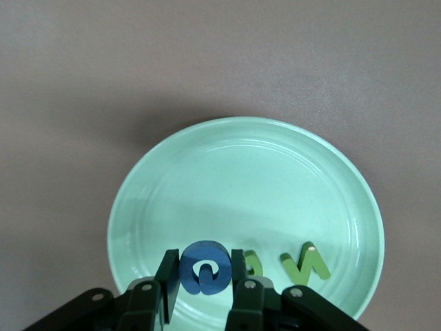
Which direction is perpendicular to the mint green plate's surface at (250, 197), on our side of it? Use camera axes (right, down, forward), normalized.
x=-0.09, y=0.21, z=-0.97

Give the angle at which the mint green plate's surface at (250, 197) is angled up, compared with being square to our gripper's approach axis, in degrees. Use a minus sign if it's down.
-6

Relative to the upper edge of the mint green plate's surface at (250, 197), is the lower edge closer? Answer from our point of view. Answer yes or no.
no

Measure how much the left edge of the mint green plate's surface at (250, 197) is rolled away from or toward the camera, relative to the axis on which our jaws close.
away by 5°

